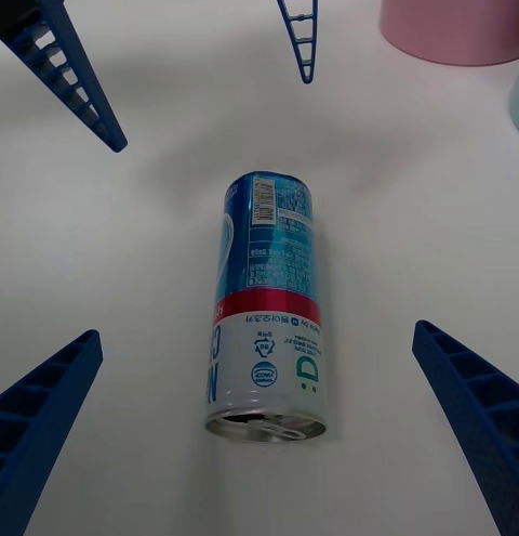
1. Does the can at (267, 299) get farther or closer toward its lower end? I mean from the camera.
closer
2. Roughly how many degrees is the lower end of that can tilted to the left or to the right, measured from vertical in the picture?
1 degree left
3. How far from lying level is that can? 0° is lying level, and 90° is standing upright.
1 degree
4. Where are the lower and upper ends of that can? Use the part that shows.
(264, 441) and (271, 171)
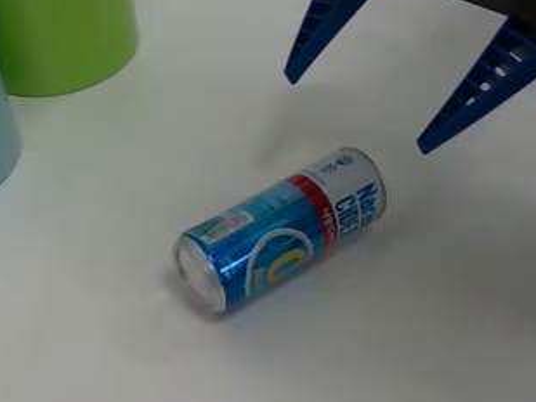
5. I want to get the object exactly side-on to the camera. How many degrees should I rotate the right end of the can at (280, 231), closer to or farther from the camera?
turn it 27 degrees closer to the camera
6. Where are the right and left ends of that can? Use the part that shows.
(379, 172) and (186, 287)
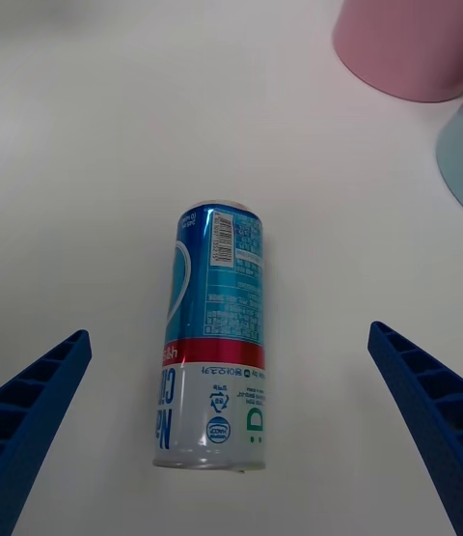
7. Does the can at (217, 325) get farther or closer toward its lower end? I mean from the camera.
closer
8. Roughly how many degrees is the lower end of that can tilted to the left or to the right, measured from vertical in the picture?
2 degrees left
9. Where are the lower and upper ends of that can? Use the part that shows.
(211, 470) and (222, 201)
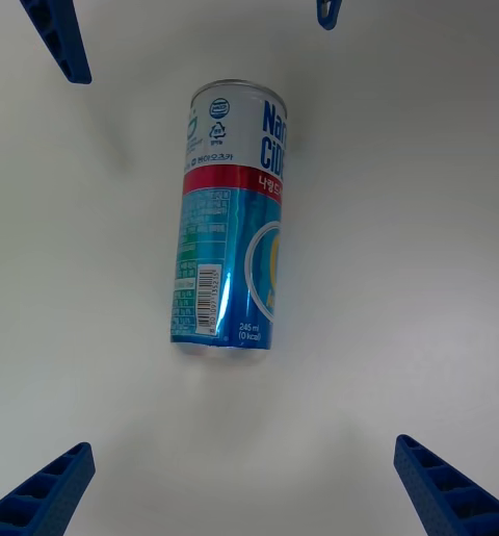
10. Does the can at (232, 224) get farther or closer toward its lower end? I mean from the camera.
closer
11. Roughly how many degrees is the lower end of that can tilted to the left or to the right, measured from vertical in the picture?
3 degrees left
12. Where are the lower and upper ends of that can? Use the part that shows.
(226, 347) and (239, 80)
